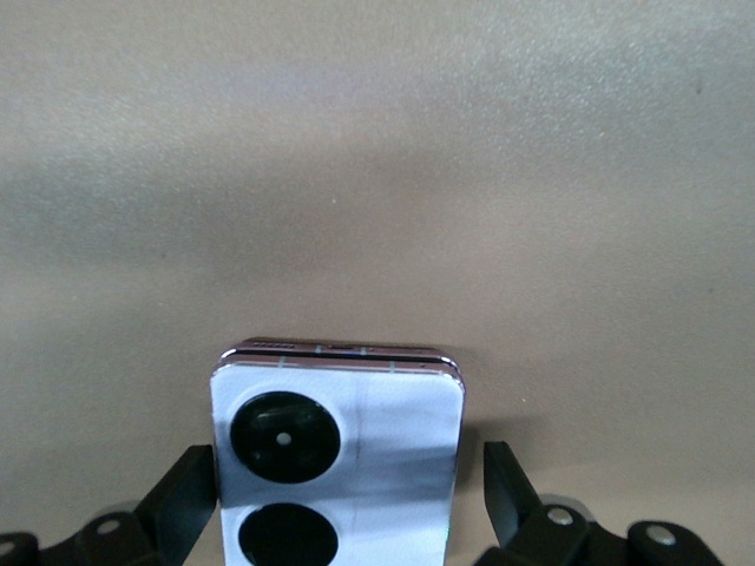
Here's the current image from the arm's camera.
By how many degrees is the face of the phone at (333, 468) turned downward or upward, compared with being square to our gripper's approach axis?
11 degrees down.
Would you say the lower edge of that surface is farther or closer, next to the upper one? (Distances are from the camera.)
Farther.
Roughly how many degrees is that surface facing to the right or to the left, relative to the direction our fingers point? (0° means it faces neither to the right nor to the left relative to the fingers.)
1 degree right.
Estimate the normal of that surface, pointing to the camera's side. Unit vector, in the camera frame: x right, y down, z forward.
[0.03, 0.31, -0.95]
